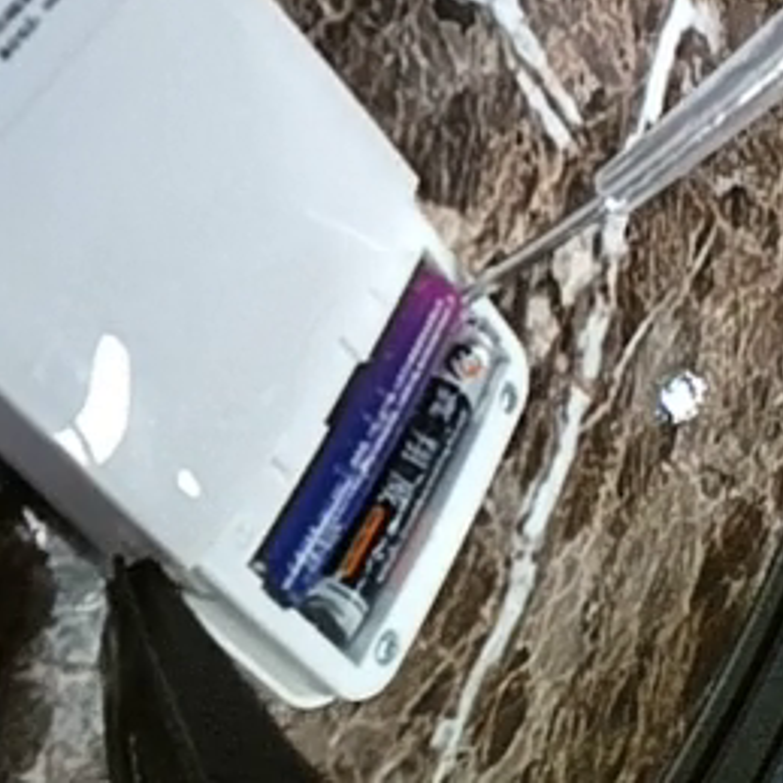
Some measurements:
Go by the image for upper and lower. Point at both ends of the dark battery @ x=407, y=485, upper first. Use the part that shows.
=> x=483, y=332 and x=323, y=633
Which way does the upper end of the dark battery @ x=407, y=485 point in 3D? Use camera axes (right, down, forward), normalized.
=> x=0.42, y=-0.80, z=0.44
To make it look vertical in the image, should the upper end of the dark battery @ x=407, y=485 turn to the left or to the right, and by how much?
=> turn it 28° left
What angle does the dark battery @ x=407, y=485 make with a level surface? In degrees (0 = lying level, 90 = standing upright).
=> 6°
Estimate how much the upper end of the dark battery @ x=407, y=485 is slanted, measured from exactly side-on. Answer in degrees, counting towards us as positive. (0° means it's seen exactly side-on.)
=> -23
